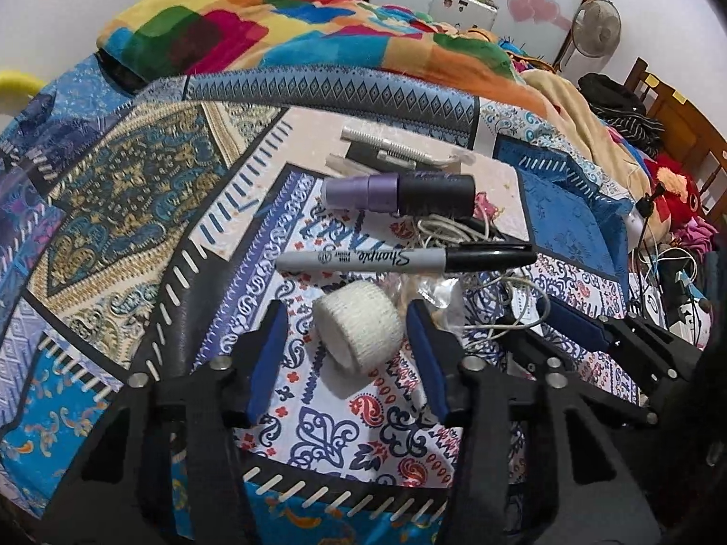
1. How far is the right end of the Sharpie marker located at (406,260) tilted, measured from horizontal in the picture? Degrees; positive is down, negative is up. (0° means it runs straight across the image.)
-2
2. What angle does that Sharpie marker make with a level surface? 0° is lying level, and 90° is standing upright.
20 degrees.
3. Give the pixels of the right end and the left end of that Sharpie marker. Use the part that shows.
(537,255) and (275,262)
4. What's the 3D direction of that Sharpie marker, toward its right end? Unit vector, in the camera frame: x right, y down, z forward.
x=0.99, y=-0.01, z=-0.15
